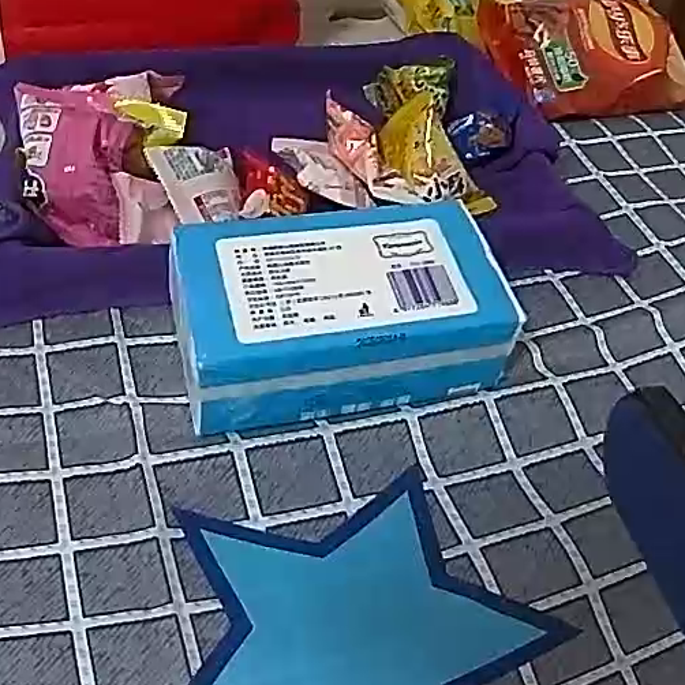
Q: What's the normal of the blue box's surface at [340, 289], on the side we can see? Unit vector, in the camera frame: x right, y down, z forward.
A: (0.14, -0.60, -0.78)
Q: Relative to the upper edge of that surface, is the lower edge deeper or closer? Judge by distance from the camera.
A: closer
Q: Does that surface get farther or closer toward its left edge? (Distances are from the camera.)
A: closer
